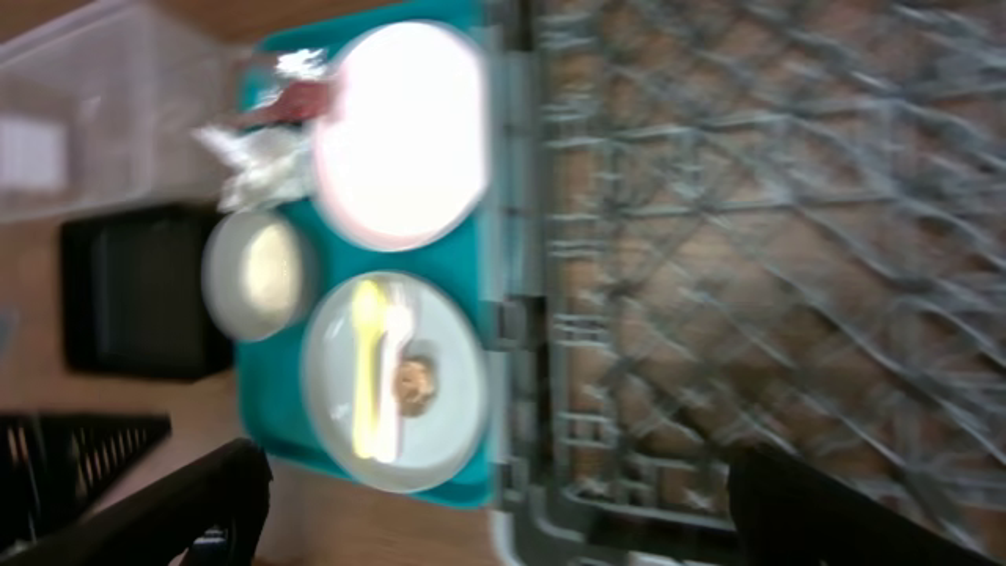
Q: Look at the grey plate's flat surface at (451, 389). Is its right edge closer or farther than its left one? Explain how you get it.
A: Normal (right, down, forward): x=-0.36, y=0.06, z=-0.93
Result: Closer.
